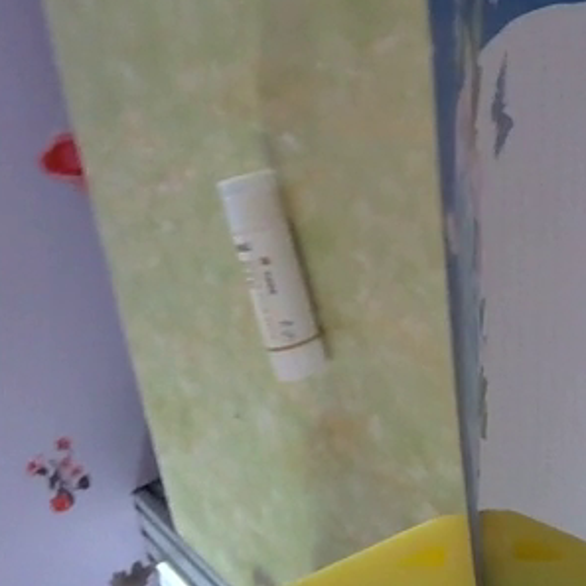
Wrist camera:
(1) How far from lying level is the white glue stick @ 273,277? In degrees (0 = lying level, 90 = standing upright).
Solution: 1 deg
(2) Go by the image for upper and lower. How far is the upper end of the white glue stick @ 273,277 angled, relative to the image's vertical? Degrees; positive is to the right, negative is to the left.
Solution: -16
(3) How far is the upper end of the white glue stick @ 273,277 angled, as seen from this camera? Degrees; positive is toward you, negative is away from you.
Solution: 6
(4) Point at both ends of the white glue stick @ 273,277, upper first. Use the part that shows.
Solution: 244,175 and 301,378
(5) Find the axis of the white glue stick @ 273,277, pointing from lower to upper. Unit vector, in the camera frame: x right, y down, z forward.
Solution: [-0.26, -0.96, -0.12]
